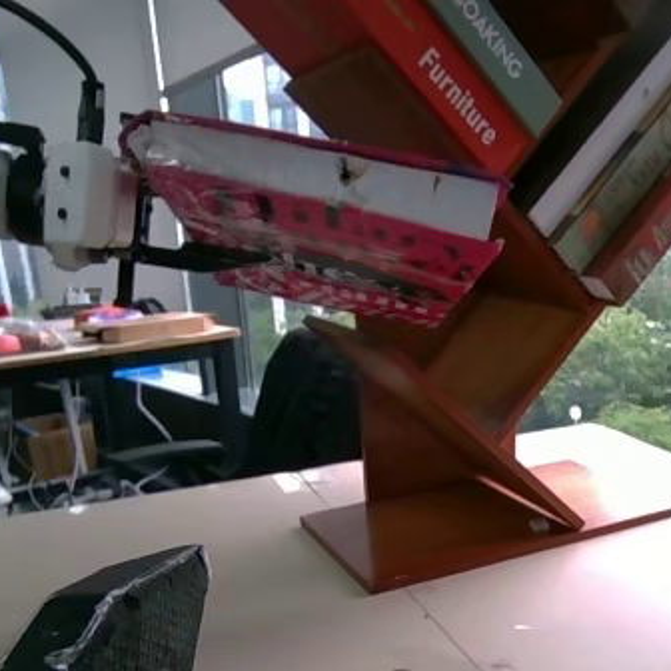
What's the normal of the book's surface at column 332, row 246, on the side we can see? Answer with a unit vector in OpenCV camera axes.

x=-0.28, y=0.92, z=-0.26

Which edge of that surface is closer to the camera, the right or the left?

the right edge

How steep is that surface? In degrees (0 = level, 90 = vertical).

31°

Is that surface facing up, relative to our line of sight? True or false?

false

